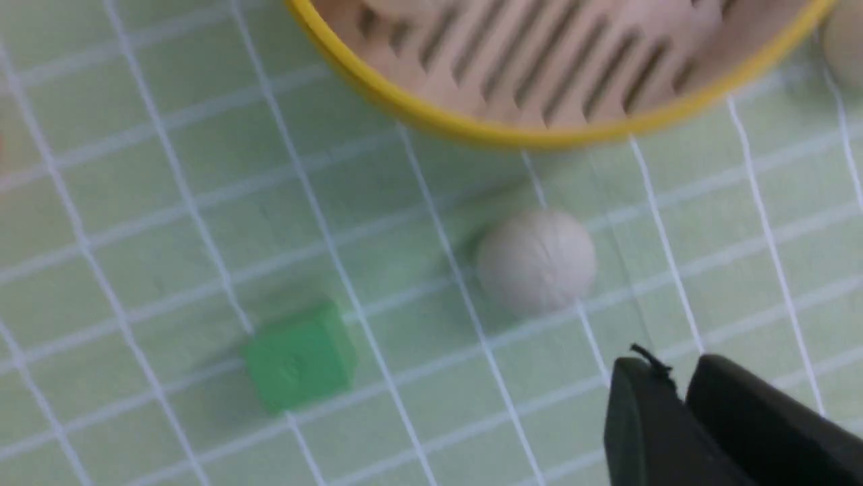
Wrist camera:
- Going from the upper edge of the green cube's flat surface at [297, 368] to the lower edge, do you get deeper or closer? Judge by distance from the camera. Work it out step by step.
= Normal (right, down, forward): x=0.06, y=0.10, z=-0.99
Result: deeper
